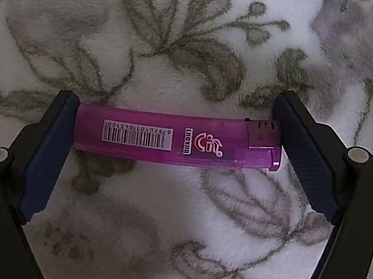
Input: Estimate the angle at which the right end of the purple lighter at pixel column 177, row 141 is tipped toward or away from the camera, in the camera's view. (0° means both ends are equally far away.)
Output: toward by 5 degrees
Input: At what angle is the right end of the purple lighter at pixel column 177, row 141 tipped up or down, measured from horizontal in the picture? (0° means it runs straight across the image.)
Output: down by 7 degrees
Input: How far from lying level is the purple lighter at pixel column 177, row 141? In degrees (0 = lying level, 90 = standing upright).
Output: 3 degrees
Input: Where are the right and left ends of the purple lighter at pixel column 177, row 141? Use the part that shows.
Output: column 283, row 149 and column 73, row 123
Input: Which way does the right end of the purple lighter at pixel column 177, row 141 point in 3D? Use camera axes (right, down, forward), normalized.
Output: [0.99, 0.12, -0.05]
